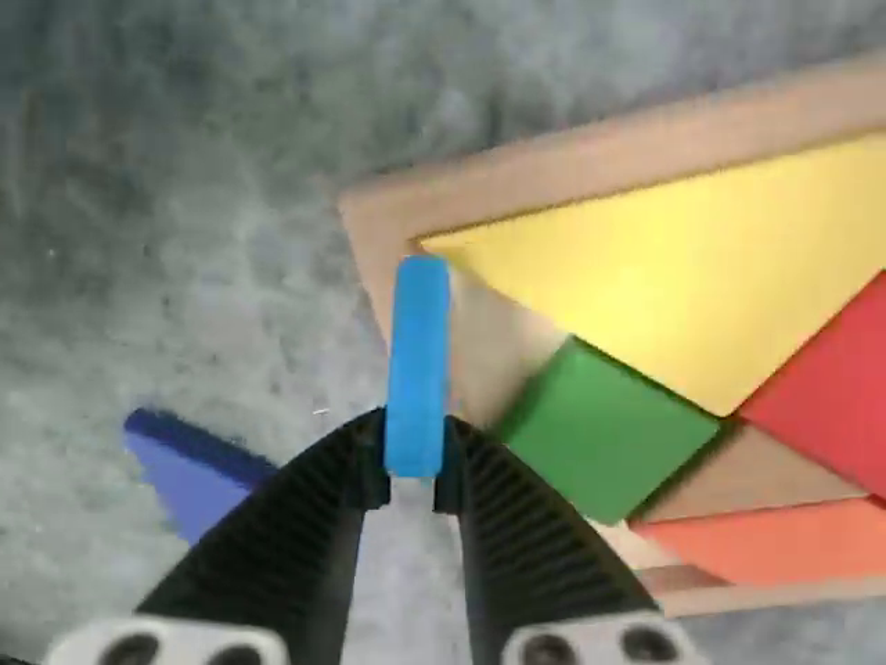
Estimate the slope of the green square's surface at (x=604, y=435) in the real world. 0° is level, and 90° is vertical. 1°
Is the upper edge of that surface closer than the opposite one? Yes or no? yes
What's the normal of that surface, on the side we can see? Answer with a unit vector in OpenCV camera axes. x=-0.05, y=0.49, z=-0.87
